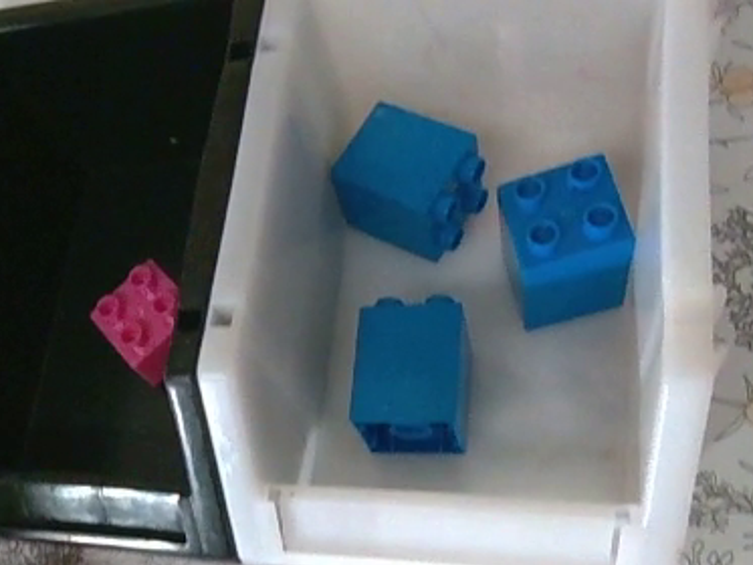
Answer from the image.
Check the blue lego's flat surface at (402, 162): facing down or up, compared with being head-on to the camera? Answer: up
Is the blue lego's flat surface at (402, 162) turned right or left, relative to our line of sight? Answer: left
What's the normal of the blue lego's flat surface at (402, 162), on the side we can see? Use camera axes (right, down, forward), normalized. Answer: x=-0.19, y=-0.45, z=-0.87
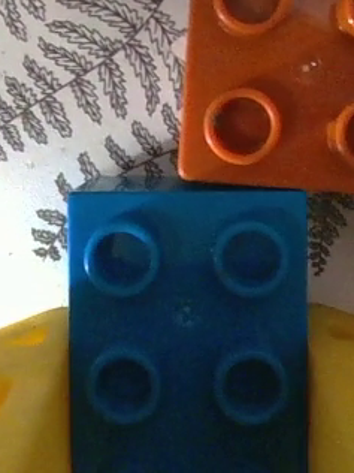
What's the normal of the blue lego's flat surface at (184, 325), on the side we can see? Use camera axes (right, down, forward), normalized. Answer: x=-0.06, y=0.20, z=-0.98
